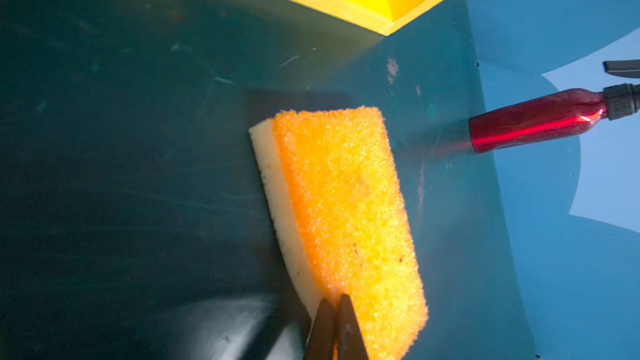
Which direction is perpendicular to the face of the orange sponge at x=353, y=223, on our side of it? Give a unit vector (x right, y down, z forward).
[0.60, -0.15, -0.79]
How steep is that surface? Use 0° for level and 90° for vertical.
4°
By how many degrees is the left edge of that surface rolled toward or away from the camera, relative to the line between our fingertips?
39° toward
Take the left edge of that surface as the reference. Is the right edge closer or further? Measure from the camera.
further
